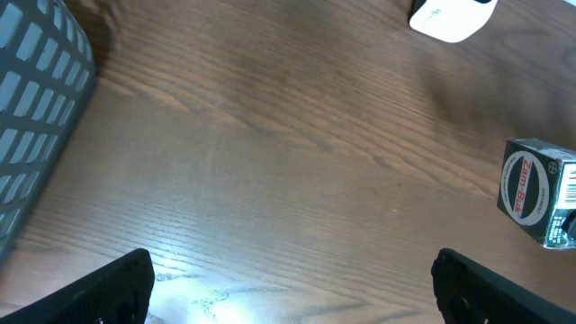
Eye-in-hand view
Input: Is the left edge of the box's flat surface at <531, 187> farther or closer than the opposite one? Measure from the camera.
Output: farther
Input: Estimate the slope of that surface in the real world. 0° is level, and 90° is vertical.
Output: 70°
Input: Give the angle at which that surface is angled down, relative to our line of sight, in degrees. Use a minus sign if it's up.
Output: 0
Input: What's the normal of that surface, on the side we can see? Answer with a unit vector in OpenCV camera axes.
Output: x=-0.99, y=-0.01, z=0.13
